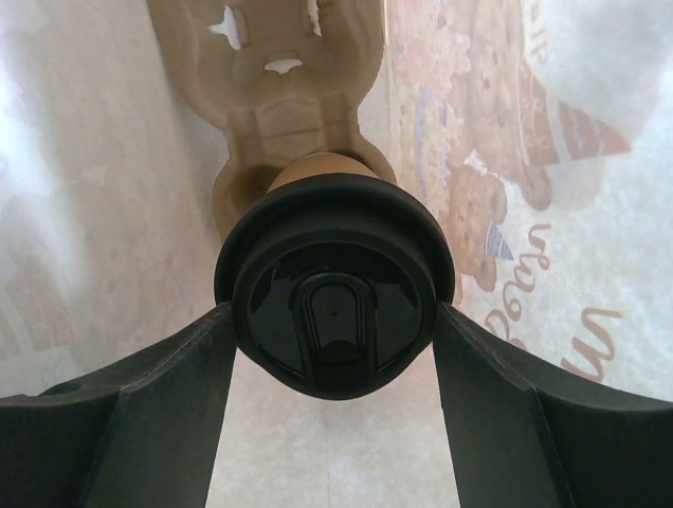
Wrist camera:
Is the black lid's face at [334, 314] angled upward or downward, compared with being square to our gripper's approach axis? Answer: up
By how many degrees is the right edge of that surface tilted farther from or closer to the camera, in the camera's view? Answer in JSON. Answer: {"direction": "closer", "degrees": 1}
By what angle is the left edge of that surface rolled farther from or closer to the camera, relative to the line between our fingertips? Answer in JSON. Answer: {"direction": "none", "degrees": 0}
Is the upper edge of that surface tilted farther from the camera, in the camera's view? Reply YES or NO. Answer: NO
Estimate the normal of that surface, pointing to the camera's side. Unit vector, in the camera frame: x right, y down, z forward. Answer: (-0.01, 0.44, -0.90)
